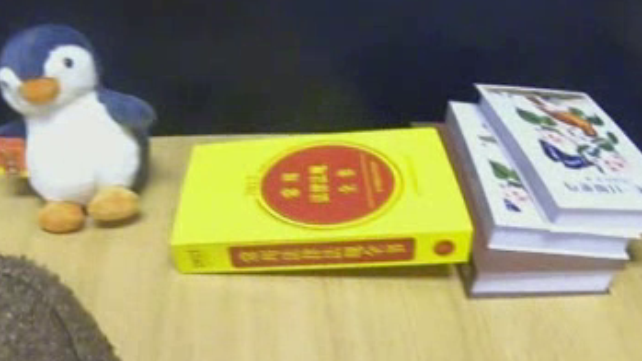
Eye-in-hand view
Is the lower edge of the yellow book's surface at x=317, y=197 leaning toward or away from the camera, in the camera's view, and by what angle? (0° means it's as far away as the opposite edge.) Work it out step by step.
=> Normal (right, down, forward): [-0.07, -0.80, -0.59]
Result: Toward the camera by 52 deg.
